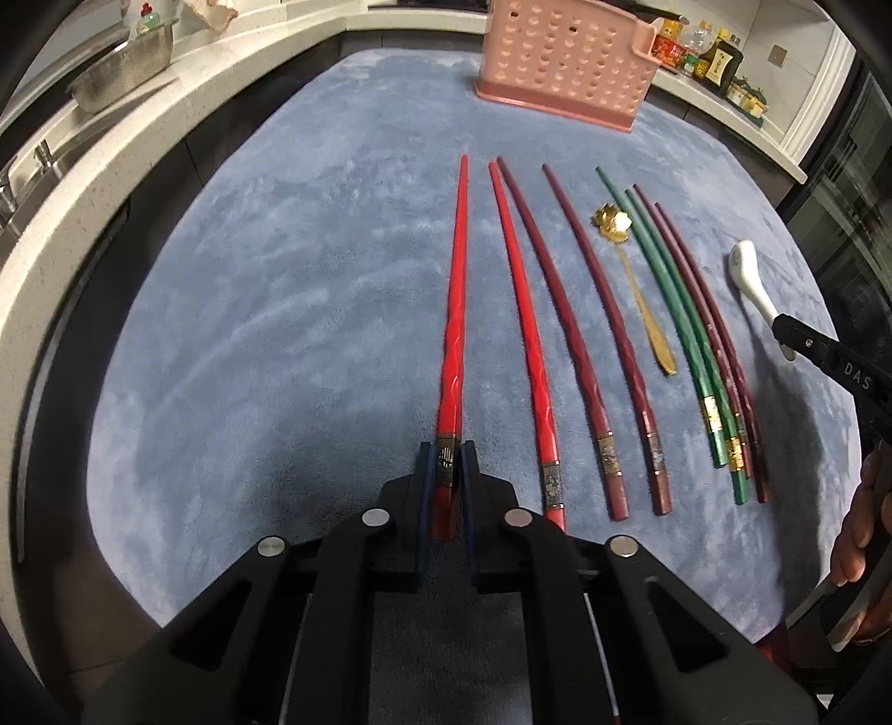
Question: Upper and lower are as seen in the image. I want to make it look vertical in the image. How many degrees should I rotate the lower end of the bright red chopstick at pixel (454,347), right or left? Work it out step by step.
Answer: Ends: lower (441,539); upper (465,154)
Result: turn it 3° right

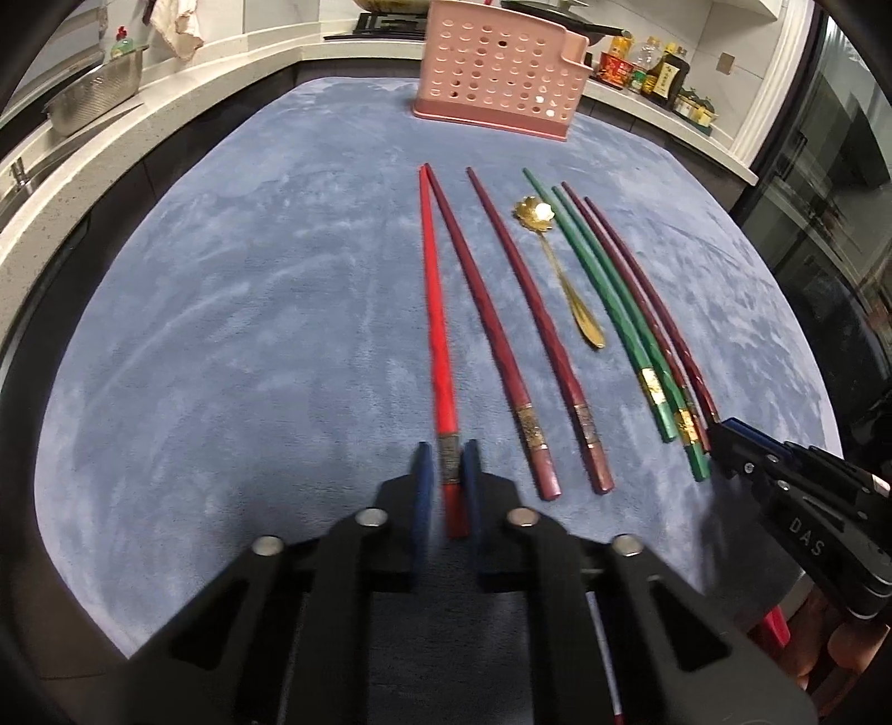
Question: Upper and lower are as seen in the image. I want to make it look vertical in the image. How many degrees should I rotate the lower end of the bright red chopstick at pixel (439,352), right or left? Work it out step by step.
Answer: Ends: lower (456,539); upper (423,165)
Result: turn it 5° left

